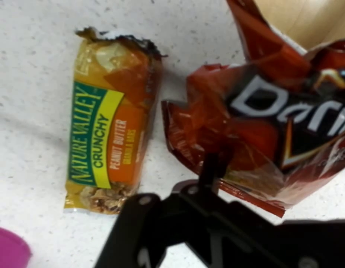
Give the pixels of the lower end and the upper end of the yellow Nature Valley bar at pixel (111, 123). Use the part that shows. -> (97, 213) and (125, 34)
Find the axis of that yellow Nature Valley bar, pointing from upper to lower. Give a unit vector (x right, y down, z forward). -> (-0.23, 0.82, 0.52)
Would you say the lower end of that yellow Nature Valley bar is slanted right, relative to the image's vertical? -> no
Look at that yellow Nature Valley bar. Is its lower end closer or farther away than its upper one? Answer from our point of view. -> farther away
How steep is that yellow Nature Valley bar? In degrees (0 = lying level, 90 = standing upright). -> 1°
